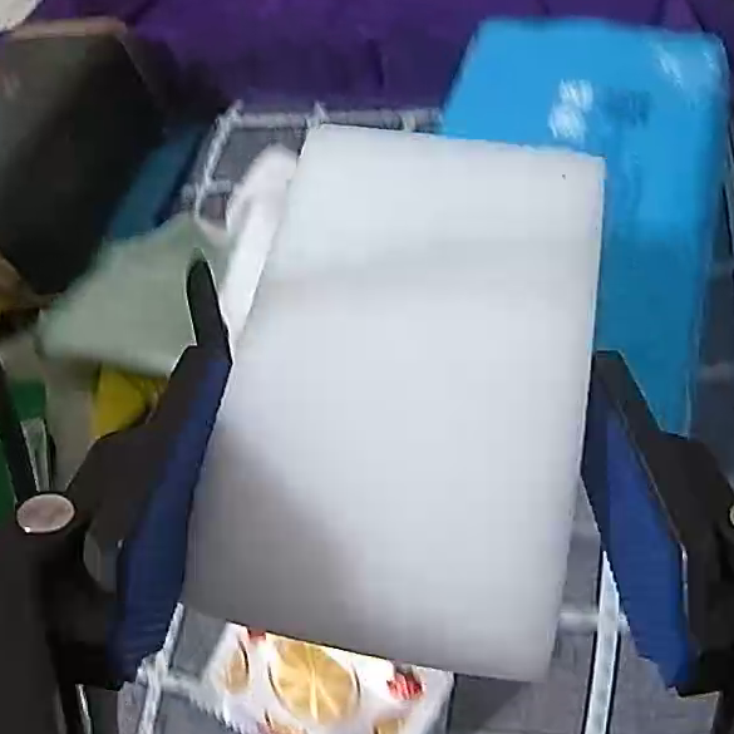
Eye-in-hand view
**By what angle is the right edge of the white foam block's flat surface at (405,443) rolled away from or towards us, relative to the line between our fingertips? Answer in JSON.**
{"direction": "towards", "degrees": 1}

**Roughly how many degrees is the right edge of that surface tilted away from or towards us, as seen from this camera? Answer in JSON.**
{"direction": "none", "degrees": 0}

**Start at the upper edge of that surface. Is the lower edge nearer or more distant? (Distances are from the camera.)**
nearer

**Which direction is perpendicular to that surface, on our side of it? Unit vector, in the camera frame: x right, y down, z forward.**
x=-0.05, y=-0.34, z=-0.94

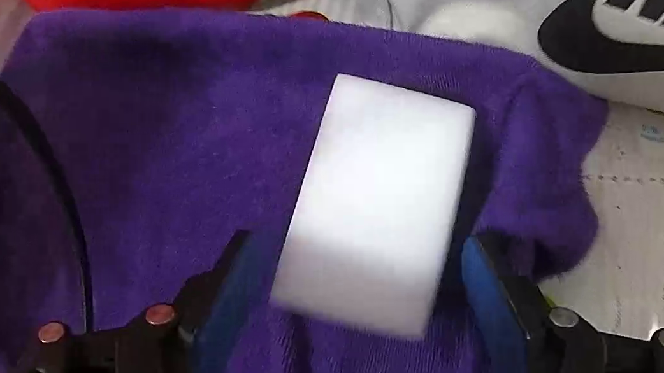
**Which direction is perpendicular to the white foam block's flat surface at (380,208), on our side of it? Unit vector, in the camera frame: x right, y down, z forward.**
x=-0.13, y=-0.19, z=-0.97

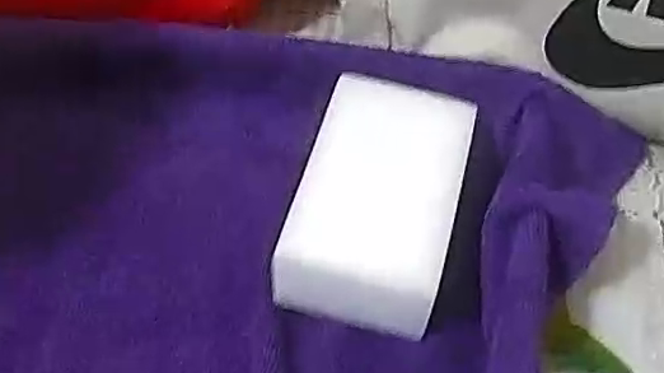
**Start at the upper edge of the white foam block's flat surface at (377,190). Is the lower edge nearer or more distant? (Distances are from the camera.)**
nearer

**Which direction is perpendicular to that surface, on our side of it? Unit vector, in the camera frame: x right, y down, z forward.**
x=0.02, y=-0.59, z=-0.81

